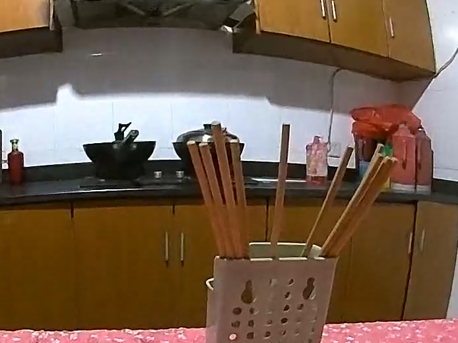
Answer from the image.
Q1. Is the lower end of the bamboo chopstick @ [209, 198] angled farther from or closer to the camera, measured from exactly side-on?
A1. Farther.

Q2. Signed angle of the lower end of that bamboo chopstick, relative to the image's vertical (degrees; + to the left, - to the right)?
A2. -17

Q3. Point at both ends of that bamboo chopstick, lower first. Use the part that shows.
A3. [225, 257] and [191, 140]

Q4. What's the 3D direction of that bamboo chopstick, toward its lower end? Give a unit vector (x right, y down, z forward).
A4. (0.21, 0.85, 0.49)

